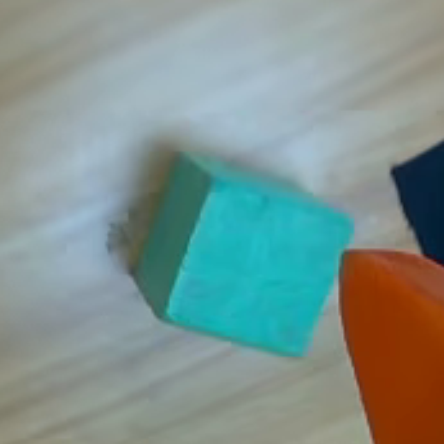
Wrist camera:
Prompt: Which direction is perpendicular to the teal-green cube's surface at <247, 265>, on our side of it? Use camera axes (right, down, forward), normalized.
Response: [0.26, 0.21, -0.94]

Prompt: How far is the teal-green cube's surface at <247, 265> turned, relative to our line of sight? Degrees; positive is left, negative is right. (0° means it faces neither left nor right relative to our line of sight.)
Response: -17

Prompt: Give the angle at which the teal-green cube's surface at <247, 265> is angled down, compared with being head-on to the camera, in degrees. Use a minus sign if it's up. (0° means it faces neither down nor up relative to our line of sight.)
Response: 15

